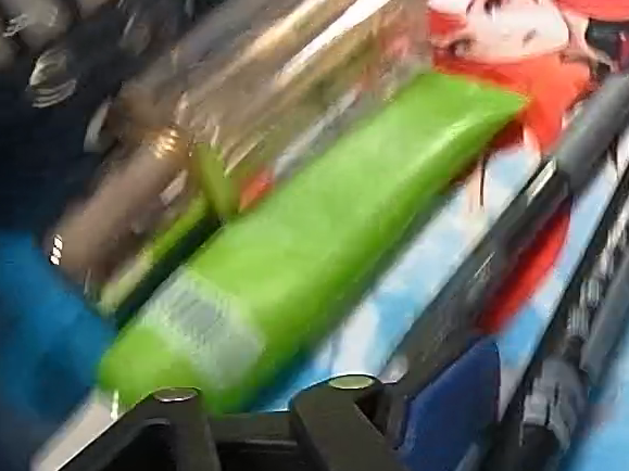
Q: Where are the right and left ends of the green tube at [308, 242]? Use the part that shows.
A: [499, 67] and [131, 425]
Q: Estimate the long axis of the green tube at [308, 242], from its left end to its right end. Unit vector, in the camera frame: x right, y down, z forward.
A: [0.65, -0.60, 0.46]
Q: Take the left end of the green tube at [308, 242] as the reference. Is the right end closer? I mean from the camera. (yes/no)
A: No.
